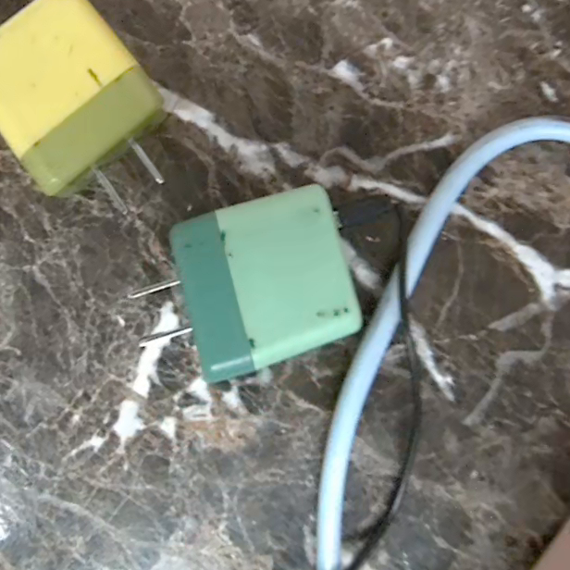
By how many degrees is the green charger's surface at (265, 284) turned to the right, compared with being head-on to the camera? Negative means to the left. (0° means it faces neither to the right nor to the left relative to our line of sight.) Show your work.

Normal (right, down, forward): (0.12, 0.03, -0.99)
Result: 5

